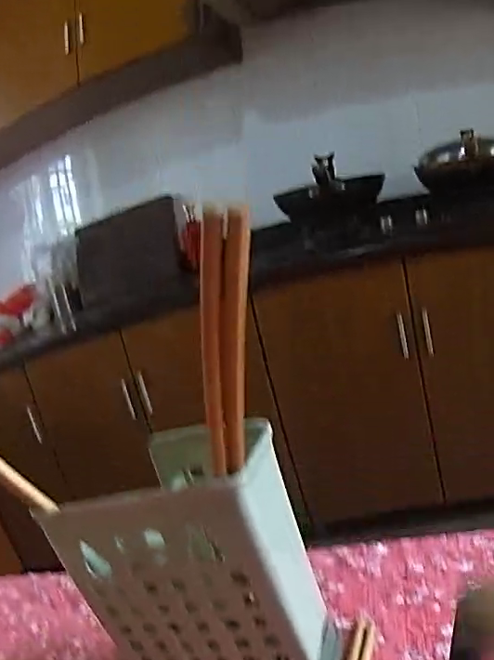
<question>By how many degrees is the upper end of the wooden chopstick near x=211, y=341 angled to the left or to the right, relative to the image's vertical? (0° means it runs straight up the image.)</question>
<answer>left by 1 deg</answer>
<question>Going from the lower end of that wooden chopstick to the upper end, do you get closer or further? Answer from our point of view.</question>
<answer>closer</answer>
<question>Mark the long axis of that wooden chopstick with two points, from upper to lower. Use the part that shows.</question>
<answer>x=215, y=206 and x=218, y=476</answer>
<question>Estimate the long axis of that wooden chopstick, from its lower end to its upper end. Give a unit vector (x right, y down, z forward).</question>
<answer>x=0.01, y=-0.83, z=-0.55</answer>
